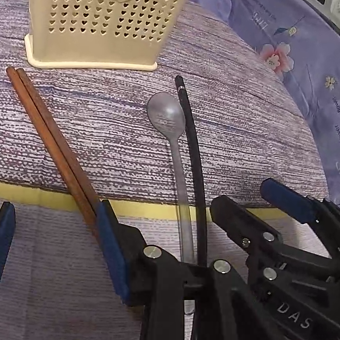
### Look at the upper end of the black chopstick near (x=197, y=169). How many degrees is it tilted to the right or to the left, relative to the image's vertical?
7° left

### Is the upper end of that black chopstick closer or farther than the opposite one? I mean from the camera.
farther

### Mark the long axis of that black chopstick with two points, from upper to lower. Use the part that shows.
(x=177, y=75) and (x=201, y=265)

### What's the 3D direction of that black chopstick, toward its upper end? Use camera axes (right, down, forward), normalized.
[-0.07, -0.86, 0.51]

